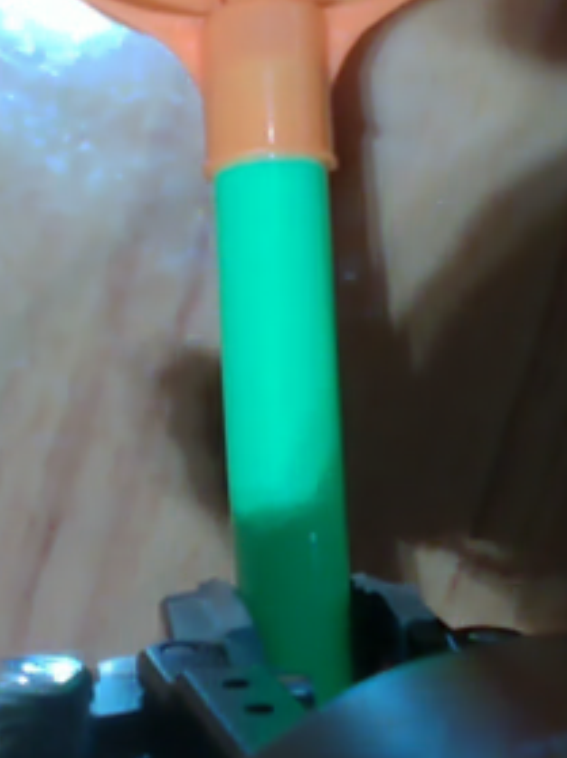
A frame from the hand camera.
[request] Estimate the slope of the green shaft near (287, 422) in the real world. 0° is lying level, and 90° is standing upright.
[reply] 23 deg.
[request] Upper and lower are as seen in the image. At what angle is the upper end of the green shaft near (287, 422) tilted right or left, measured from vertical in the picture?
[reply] Left by 3 deg.
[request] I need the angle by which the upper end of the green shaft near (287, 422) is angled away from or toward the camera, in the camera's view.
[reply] Away by 4 deg.
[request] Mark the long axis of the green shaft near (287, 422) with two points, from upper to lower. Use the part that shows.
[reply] (273, 158) and (302, 697)
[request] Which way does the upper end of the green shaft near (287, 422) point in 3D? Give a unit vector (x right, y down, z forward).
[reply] [-0.05, -0.99, 0.11]
